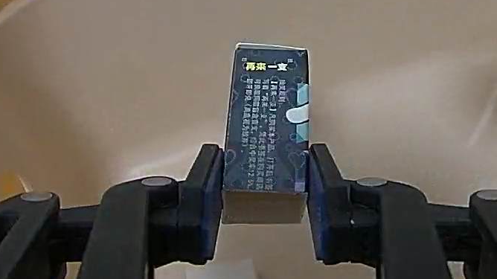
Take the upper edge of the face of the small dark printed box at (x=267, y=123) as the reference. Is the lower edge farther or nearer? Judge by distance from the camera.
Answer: nearer
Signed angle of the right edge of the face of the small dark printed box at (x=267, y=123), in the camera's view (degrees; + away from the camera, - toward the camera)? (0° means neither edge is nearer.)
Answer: -1
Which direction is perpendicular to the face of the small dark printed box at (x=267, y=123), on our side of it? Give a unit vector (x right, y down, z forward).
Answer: (-0.04, -0.53, -0.85)
